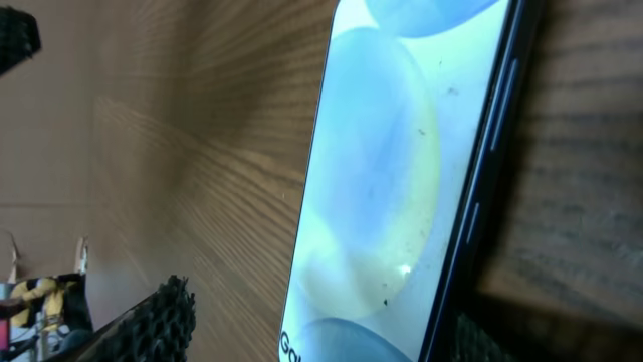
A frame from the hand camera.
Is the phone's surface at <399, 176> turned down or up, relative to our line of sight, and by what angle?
2° up
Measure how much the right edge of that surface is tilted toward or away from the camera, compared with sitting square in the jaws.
48° toward
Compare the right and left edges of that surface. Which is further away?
Left
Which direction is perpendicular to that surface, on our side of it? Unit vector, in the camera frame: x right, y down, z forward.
[-0.74, -0.02, -0.67]
